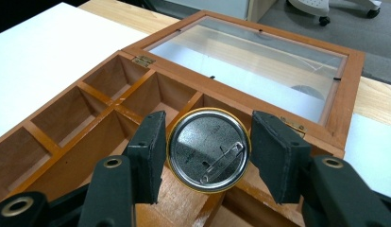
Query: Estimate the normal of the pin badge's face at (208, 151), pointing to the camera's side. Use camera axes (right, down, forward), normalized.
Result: (-0.08, -0.16, -0.98)
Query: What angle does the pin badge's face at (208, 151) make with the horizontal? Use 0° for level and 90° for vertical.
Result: 27°
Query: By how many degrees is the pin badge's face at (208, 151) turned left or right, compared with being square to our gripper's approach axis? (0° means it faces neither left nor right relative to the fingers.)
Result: Left by 7°
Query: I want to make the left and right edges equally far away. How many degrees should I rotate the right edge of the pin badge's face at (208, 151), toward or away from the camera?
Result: Turn it away from the camera by 1°
